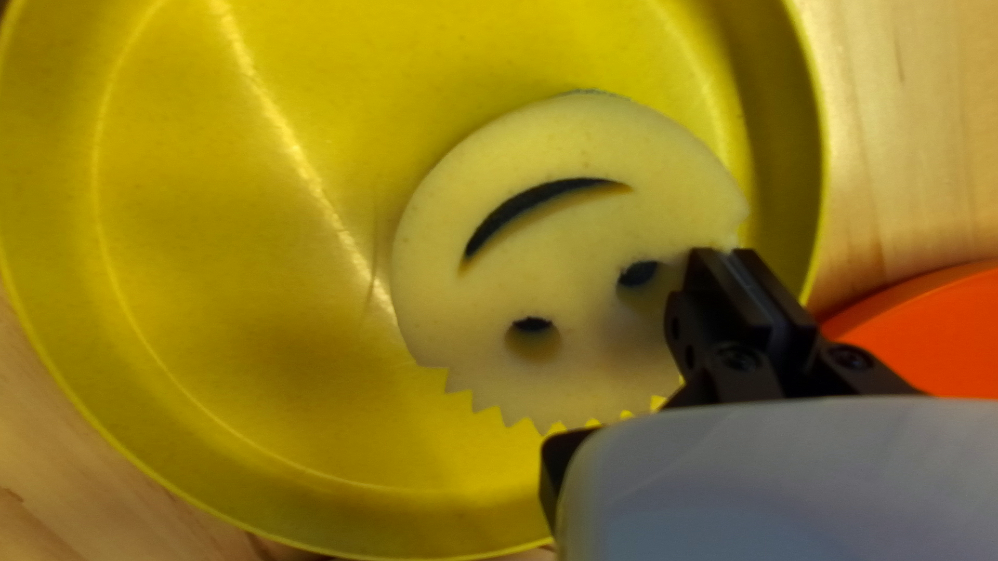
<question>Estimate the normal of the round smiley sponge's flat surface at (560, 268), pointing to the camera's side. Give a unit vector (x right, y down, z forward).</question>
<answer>(0.00, 0.43, -0.90)</answer>
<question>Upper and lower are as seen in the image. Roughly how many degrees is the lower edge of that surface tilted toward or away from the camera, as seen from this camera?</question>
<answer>24° away</answer>
